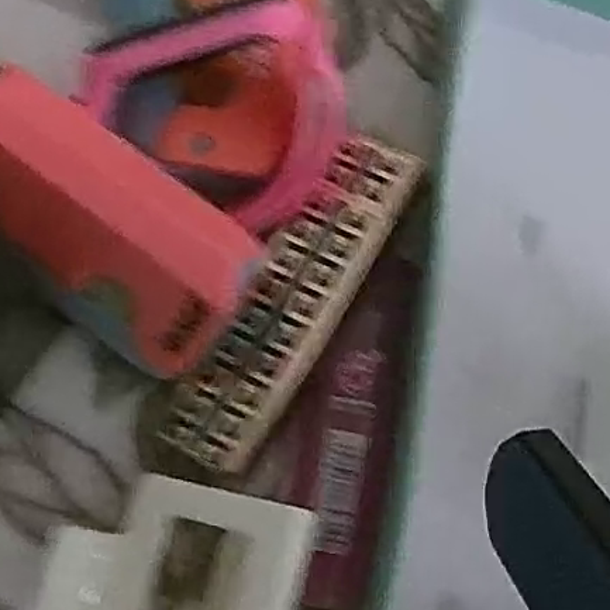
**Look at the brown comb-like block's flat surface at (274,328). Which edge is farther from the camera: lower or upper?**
the upper edge

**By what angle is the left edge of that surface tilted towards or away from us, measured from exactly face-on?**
7° away from us

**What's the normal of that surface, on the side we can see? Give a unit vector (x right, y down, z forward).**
(-0.08, -0.28, -0.96)

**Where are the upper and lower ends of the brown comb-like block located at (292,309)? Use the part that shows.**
(389,141) and (189,473)

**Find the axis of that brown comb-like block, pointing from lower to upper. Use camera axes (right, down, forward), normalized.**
(0.50, -0.84, 0.20)

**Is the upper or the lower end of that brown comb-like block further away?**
the upper end

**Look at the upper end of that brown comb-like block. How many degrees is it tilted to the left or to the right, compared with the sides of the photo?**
31° to the right

